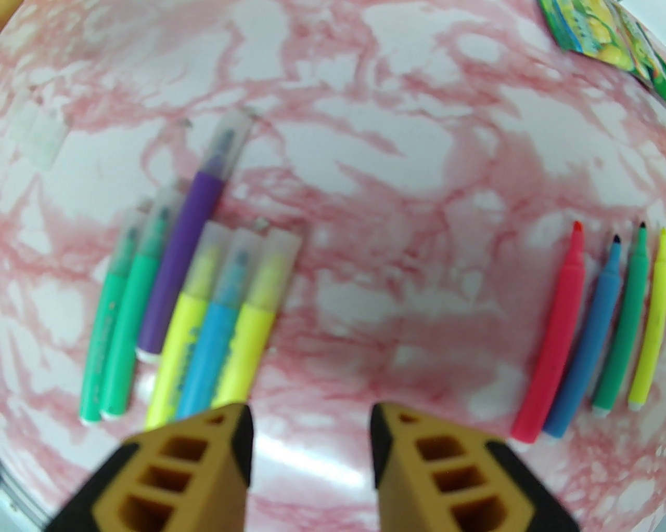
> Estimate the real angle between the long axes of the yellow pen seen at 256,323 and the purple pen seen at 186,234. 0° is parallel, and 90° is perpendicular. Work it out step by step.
Ends: upper 288,232; lower 226,412
Axis, lower to upper (right, down, forward): [0.32, -0.94, 0.12]
Other ends: upper 244,111; lower 143,361
Other axis, lower to upper: [0.34, -0.93, 0.11]
Result: 2 deg
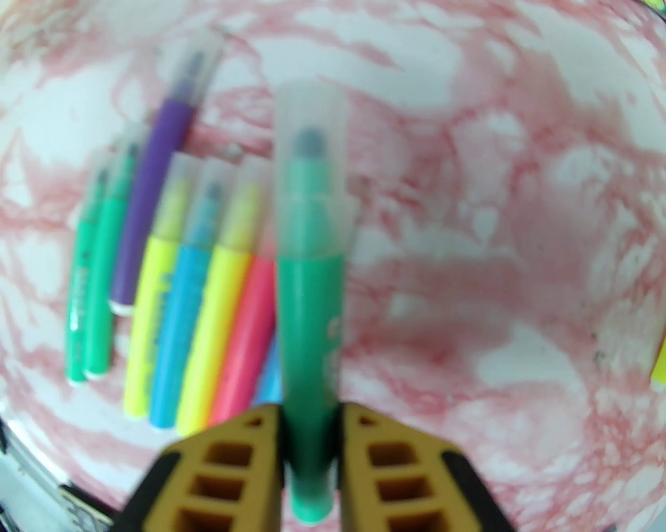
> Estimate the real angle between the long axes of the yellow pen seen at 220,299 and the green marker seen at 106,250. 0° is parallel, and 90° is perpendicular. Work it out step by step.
Ends: upper 264,159; lower 188,437
Axis, lower to upper (right, down, forward): [0.32, -0.94, -0.09]
Other ends: upper 137,124; lower 95,379
Other axis, lower to upper: [0.29, -0.95, -0.13]
Result: 2 deg
